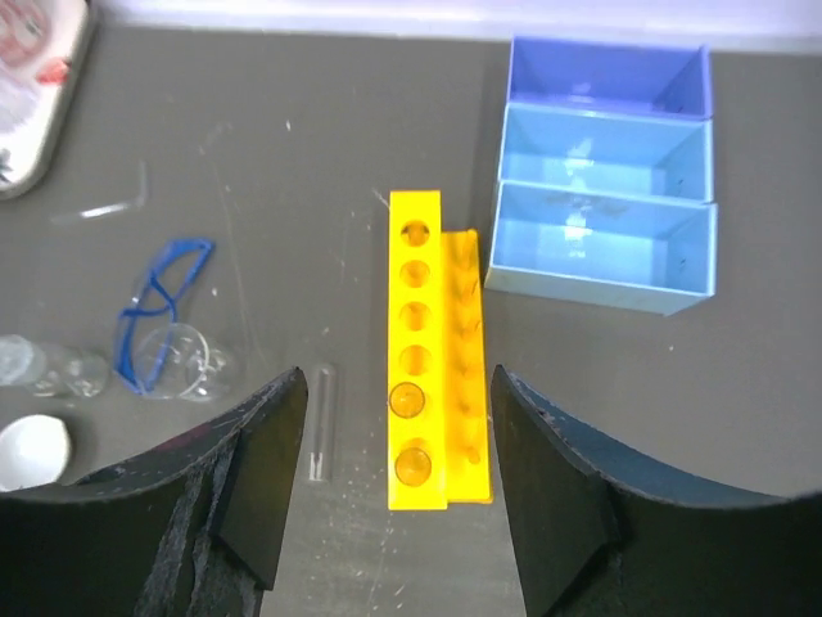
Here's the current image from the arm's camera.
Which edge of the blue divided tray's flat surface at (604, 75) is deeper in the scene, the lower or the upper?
The lower edge

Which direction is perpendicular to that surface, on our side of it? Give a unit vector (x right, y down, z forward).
[-0.13, 0.91, -0.39]

